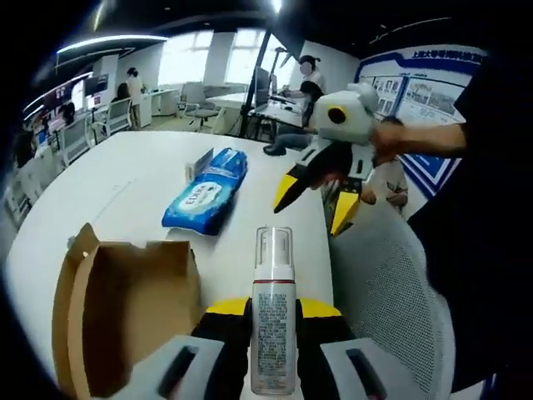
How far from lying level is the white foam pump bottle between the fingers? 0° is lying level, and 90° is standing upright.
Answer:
13 degrees
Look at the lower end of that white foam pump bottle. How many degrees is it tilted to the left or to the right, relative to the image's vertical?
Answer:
To the left by 2 degrees
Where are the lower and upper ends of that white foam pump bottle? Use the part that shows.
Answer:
column 269, row 395 and column 275, row 226
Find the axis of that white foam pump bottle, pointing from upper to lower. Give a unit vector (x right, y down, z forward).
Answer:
(-0.06, 0.78, -0.63)
